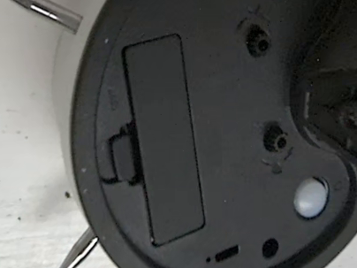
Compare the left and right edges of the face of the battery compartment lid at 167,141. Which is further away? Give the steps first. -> Normal (right, down, forward): [0.42, 0.27, -0.86]
Result: Right.
